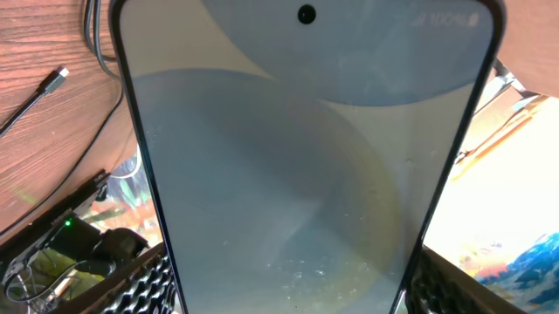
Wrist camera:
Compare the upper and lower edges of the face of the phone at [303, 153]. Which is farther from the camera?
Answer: Lower.
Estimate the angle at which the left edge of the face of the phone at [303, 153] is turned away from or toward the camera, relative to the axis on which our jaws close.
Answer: 2° away.
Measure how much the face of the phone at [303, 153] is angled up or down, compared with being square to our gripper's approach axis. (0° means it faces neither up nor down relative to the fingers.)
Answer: 1° down.
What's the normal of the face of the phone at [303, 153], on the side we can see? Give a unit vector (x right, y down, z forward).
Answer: [-0.04, 0.45, -0.89]
